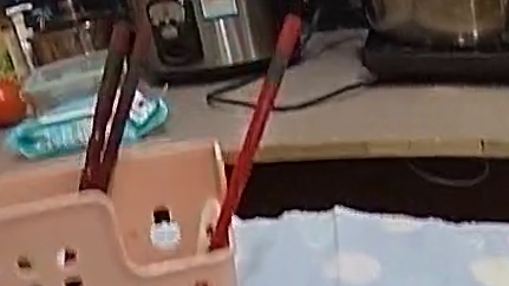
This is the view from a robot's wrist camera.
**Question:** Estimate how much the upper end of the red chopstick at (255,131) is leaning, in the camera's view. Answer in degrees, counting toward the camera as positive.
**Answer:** -6

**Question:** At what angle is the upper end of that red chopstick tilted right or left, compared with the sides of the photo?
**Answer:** right by 19°

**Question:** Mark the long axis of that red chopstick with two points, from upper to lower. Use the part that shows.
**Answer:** (296,13) and (214,249)

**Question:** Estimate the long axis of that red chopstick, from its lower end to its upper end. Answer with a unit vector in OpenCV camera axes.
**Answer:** (0.33, -0.94, 0.09)

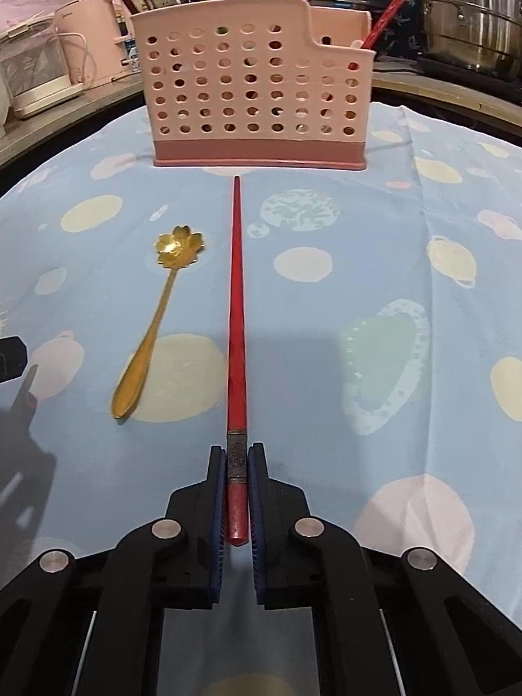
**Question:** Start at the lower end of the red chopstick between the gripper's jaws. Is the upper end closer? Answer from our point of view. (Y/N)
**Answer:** N

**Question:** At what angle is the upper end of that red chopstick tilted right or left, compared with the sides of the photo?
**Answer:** 0°

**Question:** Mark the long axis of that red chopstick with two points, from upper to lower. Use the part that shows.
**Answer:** (236,176) and (237,545)

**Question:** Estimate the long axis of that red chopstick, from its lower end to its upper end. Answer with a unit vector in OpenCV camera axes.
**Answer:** (-0.04, -0.77, 0.64)

